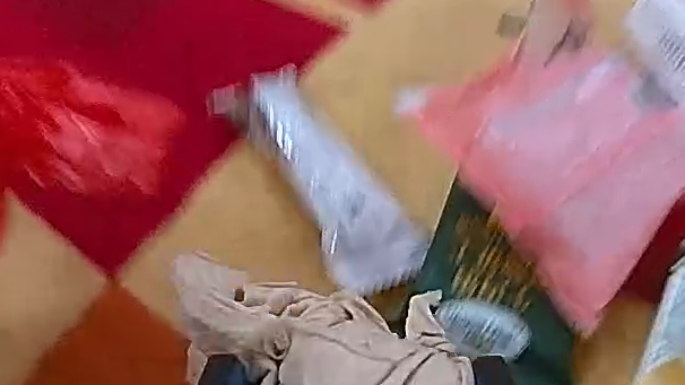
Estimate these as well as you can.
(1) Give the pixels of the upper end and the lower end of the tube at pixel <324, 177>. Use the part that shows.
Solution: <246, 70> and <402, 284>
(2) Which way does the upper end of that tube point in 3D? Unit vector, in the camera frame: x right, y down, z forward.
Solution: [-0.53, -0.73, 0.44]
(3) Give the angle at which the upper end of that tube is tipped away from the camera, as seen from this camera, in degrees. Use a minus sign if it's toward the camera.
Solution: 29
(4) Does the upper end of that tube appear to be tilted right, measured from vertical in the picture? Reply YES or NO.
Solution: NO
